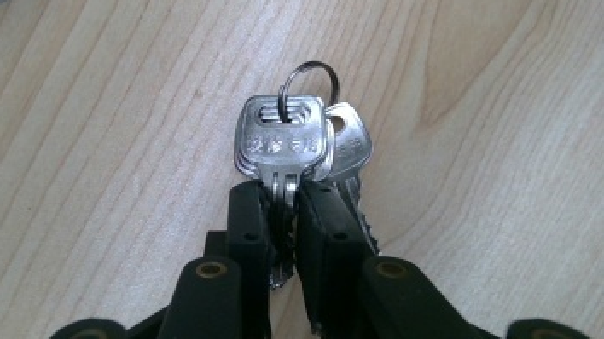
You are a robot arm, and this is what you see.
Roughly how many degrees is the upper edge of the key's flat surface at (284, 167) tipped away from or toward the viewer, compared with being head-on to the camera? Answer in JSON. {"direction": "away", "degrees": 1}
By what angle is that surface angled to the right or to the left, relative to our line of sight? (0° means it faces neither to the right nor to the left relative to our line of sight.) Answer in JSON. {"direction": "none", "degrees": 0}
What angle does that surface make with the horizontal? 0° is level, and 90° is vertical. 5 degrees.
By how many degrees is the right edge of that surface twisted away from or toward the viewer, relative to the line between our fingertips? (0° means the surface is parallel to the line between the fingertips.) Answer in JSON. {"direction": "toward", "degrees": 7}
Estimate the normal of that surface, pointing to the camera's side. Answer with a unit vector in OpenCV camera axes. (0.04, -0.02, -1.00)
